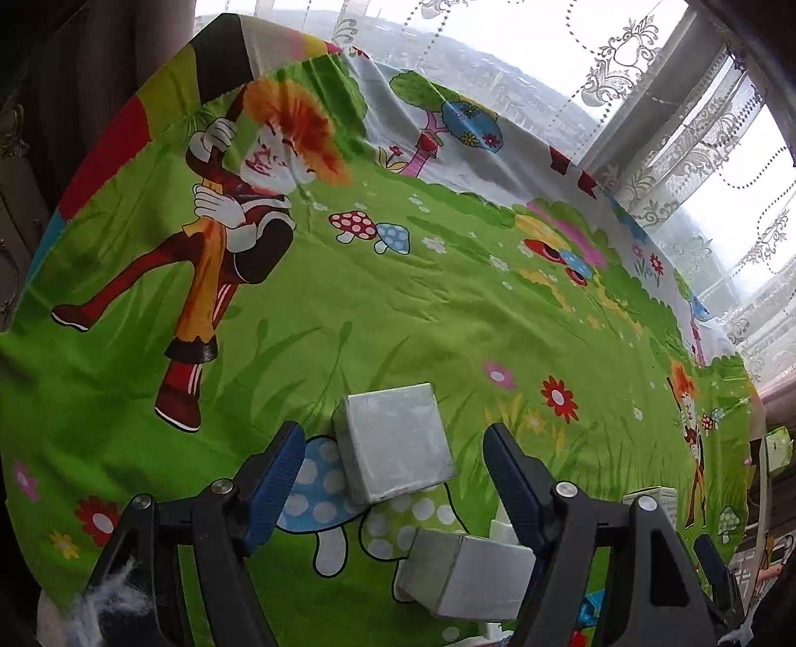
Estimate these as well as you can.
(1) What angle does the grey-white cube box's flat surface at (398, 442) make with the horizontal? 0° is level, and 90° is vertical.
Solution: 1 deg.
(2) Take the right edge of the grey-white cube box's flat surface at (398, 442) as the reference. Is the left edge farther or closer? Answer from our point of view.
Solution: Closer.
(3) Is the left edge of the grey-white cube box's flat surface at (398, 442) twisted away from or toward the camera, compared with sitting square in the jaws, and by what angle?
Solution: Toward by 16 deg.
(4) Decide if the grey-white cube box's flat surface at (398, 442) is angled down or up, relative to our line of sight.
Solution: Up.
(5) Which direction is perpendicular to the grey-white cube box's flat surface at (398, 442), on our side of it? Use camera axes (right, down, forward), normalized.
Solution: (0.30, -0.53, -0.79)
